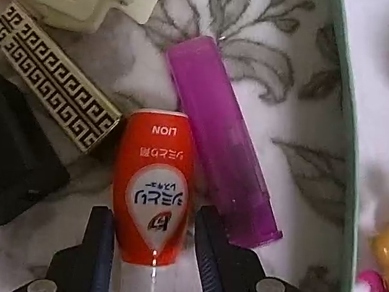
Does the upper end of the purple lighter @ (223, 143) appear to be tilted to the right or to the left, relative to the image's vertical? Left
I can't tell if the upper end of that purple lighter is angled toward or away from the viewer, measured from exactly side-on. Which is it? Away
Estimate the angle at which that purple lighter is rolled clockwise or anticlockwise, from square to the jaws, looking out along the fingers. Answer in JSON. {"direction": "anticlockwise", "degrees": 19}
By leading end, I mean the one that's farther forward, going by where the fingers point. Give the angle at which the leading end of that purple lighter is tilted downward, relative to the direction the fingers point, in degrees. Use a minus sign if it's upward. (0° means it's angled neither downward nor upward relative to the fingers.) -58
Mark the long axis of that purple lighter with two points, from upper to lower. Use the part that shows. (185, 41) and (257, 246)
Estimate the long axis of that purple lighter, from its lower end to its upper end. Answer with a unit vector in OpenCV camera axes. x=-0.31, y=-0.93, z=0.19
